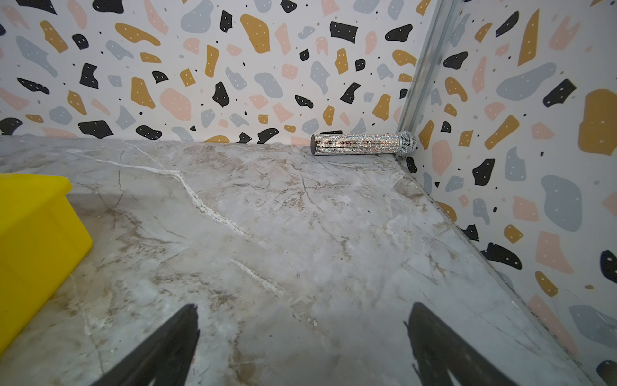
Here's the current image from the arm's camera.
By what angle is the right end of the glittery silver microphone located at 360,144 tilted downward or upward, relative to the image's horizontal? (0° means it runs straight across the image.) up by 1°
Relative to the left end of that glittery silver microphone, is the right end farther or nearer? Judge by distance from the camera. farther
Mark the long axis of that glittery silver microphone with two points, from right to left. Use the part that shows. 416,143 and 310,145
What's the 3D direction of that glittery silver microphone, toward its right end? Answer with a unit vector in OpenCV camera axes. x=0.97, y=-0.06, z=0.23
